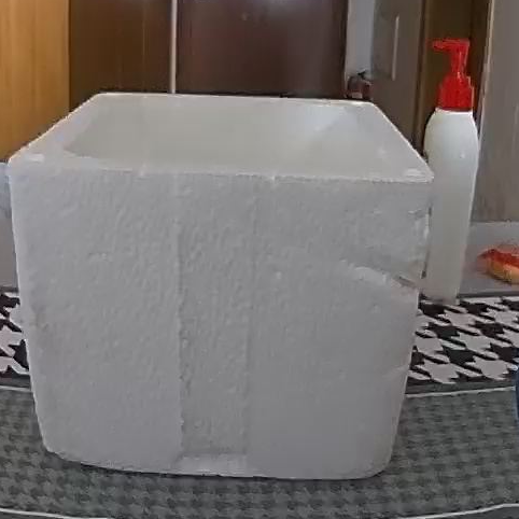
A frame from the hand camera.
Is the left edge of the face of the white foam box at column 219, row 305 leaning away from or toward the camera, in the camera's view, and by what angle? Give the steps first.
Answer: Normal (right, down, forward): [-0.01, 0.41, -0.91]
Result: 5 degrees away.
